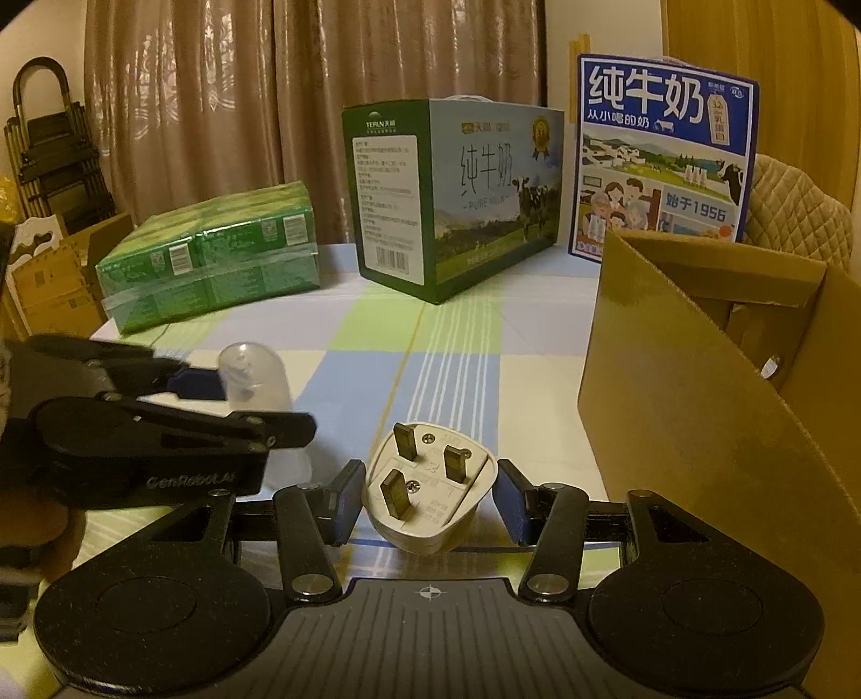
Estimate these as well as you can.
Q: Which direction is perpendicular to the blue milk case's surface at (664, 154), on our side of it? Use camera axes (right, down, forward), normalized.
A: x=-0.68, y=0.42, z=-0.60
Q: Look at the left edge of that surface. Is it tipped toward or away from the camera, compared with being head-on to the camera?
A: Away
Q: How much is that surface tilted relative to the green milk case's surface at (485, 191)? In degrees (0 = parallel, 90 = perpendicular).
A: 90°
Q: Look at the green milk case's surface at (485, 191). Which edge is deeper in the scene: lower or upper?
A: Lower
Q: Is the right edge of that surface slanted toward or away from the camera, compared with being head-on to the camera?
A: Away
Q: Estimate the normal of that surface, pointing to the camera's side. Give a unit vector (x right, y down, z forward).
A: x=0.73, y=0.35, z=-0.58
